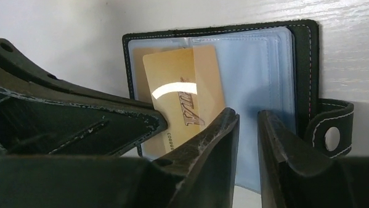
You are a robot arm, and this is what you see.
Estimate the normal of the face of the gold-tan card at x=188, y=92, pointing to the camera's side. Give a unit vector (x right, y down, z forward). x=-0.66, y=0.20, z=-0.72
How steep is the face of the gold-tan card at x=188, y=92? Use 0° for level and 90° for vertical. 3°
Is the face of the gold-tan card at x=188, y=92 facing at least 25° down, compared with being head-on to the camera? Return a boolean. False
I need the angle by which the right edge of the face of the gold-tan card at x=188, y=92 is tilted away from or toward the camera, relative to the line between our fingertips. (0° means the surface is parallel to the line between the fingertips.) 28° toward
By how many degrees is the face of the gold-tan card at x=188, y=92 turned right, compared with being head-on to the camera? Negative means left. -42
